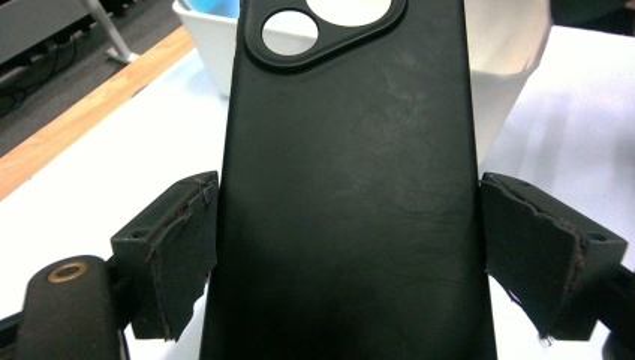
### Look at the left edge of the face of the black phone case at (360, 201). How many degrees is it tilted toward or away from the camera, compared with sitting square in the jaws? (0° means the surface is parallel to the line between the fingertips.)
0°

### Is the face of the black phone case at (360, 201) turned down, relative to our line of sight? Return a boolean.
false

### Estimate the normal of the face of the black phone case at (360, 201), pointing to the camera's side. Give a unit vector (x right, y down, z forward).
(0.01, -0.23, -0.97)

